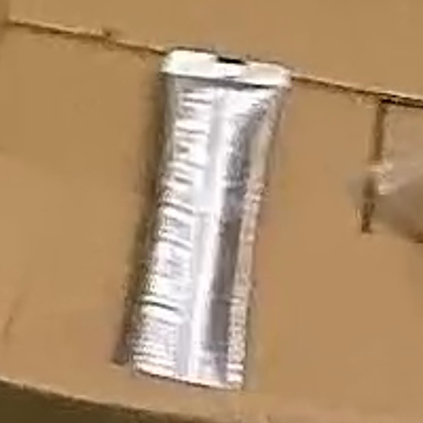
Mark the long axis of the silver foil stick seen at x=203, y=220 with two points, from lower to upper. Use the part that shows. x=176, y=383 and x=227, y=56
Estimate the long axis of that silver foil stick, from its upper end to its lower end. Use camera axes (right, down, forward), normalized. (-0.12, 0.77, -0.63)
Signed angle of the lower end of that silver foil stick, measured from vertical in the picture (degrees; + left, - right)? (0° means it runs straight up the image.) 9
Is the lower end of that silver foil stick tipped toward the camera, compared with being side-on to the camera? Yep.
